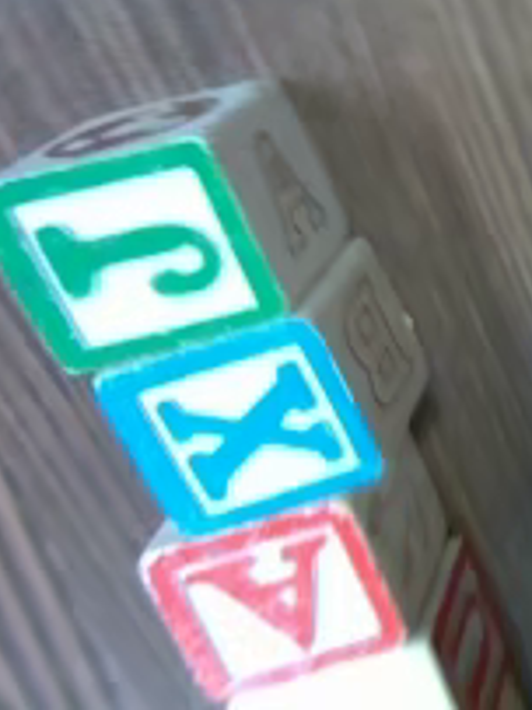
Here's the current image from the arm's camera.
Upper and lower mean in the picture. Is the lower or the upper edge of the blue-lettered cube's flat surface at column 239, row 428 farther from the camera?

The lower edge

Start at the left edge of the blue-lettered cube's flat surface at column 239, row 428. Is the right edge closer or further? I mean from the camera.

Closer

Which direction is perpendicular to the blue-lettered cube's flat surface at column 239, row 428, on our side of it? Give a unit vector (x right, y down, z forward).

[-0.30, 0.47, -0.83]

